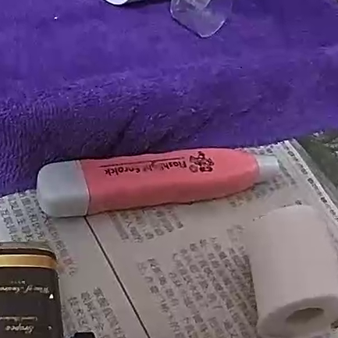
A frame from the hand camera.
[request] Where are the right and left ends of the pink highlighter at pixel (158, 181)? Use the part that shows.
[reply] (279, 165) and (37, 198)
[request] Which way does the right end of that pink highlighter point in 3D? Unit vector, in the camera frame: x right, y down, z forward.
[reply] (0.89, -0.12, 0.43)
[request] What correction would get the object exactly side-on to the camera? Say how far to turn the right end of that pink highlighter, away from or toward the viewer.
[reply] Turn it toward the viewer by 26 degrees
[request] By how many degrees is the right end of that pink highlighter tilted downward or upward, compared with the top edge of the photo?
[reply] Up by 8 degrees
